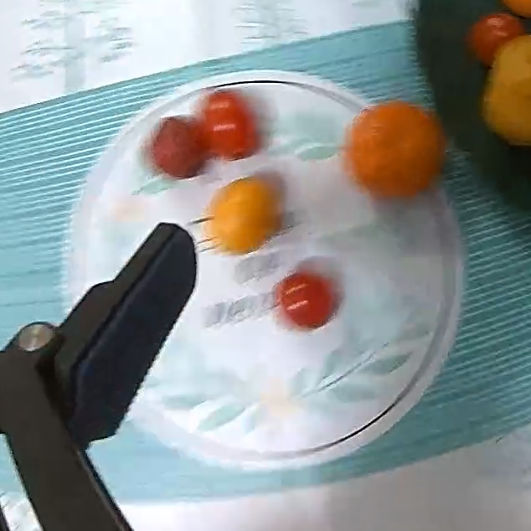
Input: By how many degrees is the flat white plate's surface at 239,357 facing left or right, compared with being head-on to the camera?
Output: Left by 13 degrees.
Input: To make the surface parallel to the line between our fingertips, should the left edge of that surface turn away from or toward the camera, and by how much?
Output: Turn it away from the camera by 3 degrees.
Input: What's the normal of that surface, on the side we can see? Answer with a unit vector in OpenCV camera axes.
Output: [-0.17, -0.14, -0.98]
